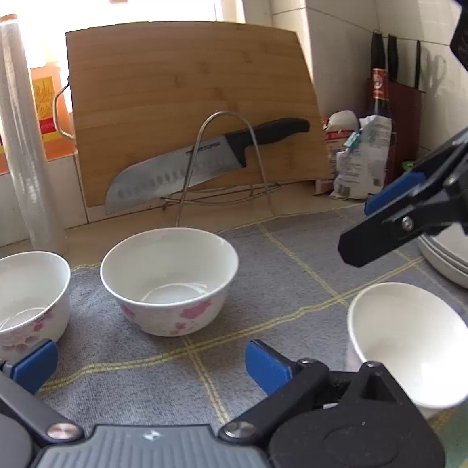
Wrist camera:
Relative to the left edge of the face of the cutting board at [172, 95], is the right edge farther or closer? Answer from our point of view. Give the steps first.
Normal (right, down, forward): (0.38, 0.07, -0.92)
Result: Farther

